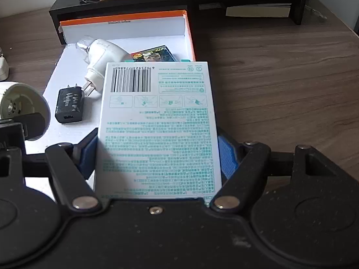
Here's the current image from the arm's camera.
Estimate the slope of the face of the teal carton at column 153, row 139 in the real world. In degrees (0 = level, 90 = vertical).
13 degrees
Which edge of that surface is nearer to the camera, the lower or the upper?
lower
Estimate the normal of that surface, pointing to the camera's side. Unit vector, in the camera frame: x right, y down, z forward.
x=0.08, y=-0.37, z=-0.93
